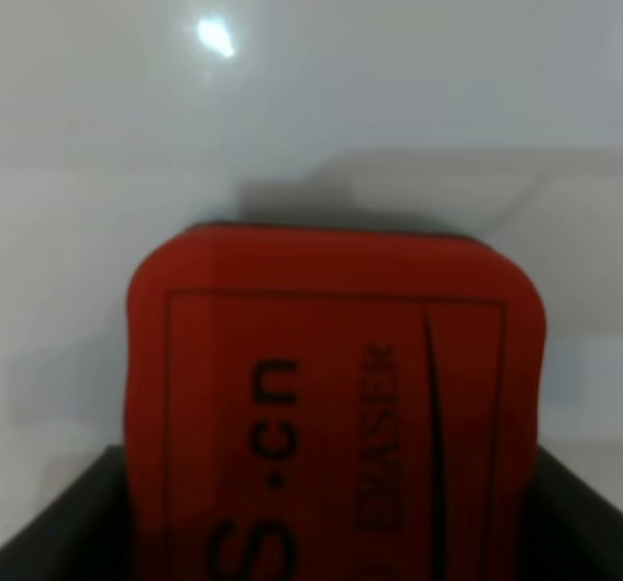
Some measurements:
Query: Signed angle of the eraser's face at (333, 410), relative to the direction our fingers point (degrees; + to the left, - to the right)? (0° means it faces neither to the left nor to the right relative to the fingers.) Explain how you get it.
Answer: Normal (right, down, forward): [0.04, 0.05, -1.00]
Fingers: [-0.05, -0.38, 0.92]
Result: 0
